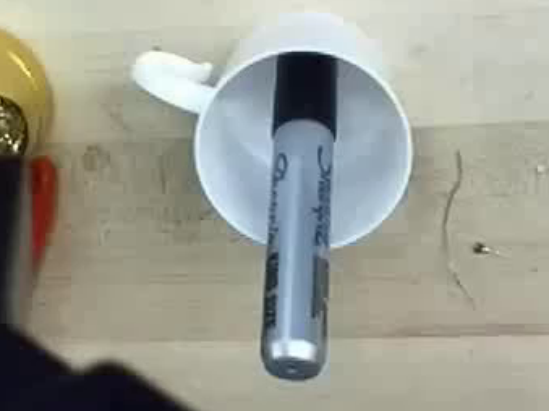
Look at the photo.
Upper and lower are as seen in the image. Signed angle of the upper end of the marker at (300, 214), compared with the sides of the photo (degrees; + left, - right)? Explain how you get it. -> Ends: upper (309, 53); lower (292, 380)
Result: -3
